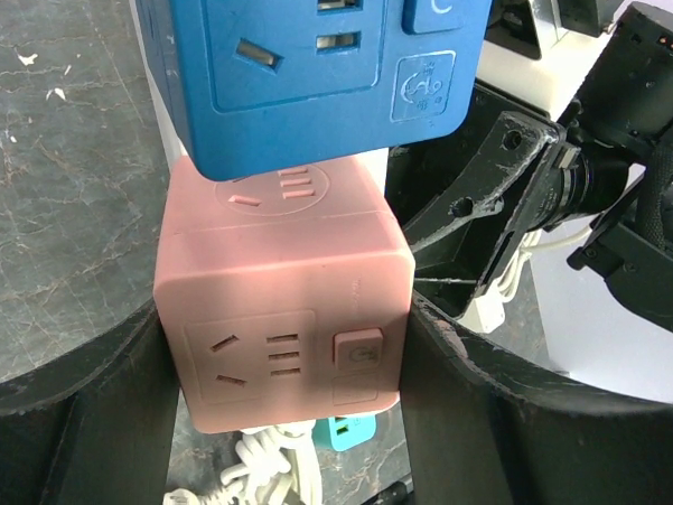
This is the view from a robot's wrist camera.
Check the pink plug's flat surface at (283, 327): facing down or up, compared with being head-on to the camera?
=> Down
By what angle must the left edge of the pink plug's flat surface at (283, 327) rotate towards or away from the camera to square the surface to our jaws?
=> Turn it away from the camera by 7 degrees
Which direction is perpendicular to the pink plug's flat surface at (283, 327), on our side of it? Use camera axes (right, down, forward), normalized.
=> (0.20, 0.50, -0.84)
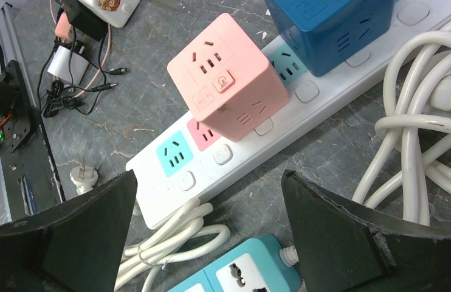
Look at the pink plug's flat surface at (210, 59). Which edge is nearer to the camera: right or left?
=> The right edge
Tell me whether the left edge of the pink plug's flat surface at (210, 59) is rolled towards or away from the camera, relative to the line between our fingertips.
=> Away from the camera
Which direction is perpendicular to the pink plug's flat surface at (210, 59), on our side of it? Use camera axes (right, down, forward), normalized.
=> (-0.42, -0.22, -0.88)
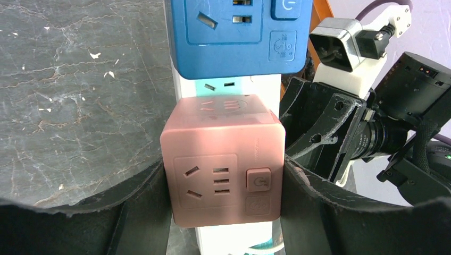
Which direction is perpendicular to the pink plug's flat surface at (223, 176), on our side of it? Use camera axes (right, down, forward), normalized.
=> (0.05, 0.24, -0.97)
